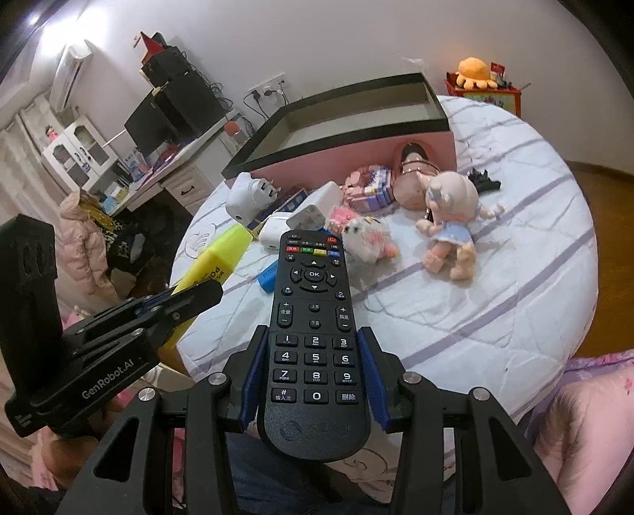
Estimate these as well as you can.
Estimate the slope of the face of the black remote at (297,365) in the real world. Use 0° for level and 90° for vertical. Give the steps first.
Normal (right, down, forward): (0.12, -0.77, -0.62)
Up: (-0.39, -0.59, -0.71)
Result: 32°
